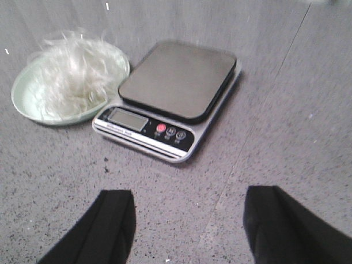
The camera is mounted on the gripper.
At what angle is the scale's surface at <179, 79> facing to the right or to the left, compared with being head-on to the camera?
To the left by 9°.
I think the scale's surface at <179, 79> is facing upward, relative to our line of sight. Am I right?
Yes.
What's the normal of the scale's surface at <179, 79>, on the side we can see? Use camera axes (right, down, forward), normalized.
(-0.12, -0.63, -0.77)
